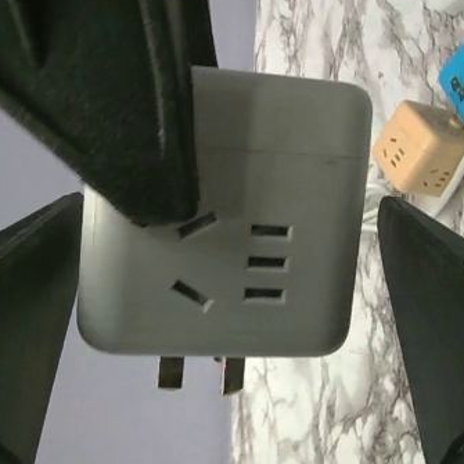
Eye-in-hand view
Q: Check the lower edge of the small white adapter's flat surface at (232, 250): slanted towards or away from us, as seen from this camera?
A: Away.
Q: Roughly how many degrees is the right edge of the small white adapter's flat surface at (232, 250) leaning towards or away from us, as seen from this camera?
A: 6° away.
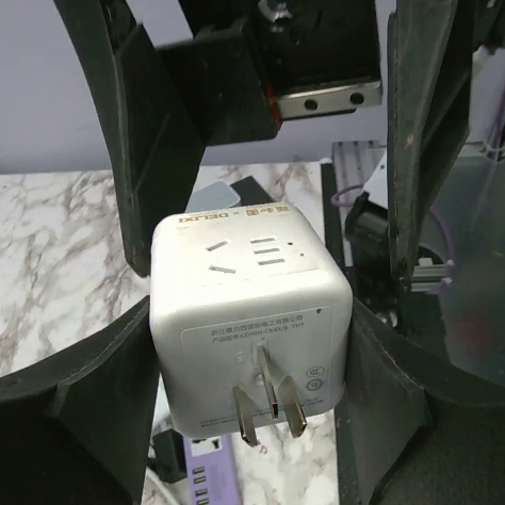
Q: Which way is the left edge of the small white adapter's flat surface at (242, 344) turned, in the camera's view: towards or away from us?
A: Towards.
